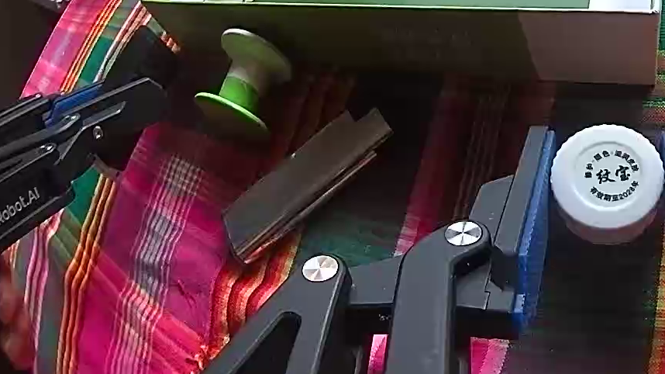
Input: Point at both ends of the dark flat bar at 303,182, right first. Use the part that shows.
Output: 381,114 and 228,251
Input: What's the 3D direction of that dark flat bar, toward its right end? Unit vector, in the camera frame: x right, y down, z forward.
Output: [0.74, -0.63, -0.22]
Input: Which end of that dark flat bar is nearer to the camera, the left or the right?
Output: Right
